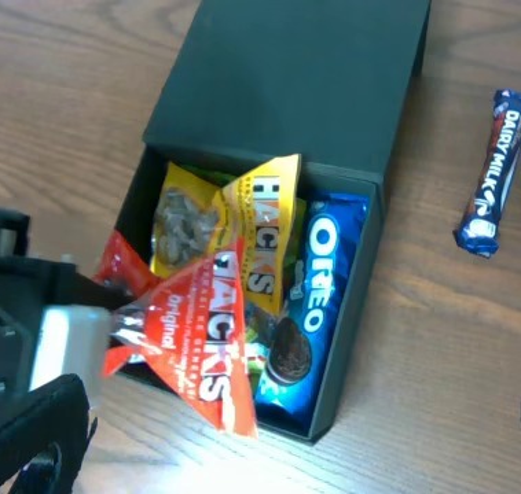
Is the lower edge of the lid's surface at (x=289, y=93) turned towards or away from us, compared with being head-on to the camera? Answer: Towards us
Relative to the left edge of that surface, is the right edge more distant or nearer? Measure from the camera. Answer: Nearer
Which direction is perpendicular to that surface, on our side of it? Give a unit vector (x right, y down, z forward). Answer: [-0.28, -0.31, -0.91]
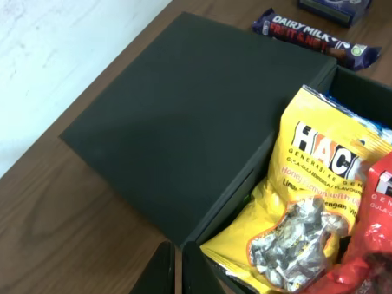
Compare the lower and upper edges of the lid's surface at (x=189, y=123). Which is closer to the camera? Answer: The lower edge
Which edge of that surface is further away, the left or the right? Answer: The left edge
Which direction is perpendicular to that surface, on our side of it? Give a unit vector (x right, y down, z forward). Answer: [-0.23, -0.47, -0.85]
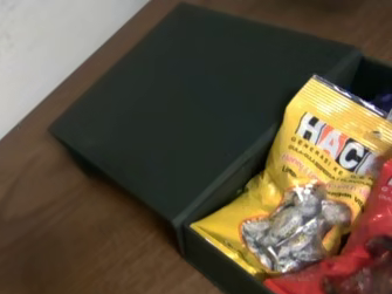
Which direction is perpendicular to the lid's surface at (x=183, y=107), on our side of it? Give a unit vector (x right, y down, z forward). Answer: [-0.11, -0.57, -0.82]
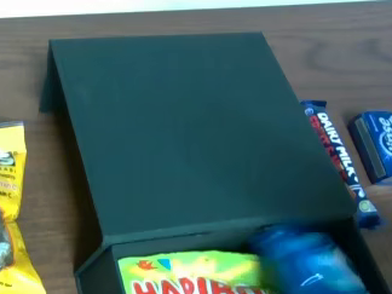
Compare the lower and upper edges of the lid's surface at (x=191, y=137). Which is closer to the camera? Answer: The lower edge
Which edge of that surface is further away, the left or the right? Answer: The right edge
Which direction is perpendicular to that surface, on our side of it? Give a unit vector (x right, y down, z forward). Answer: [0.46, -0.53, -0.71]
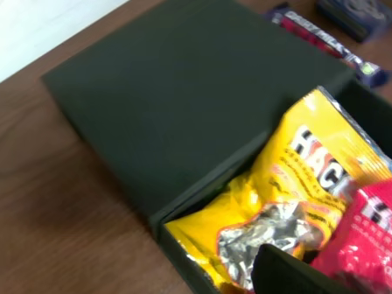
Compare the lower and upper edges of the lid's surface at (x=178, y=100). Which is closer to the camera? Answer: The lower edge
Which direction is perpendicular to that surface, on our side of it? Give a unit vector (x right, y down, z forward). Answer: [0.06, -0.47, -0.88]
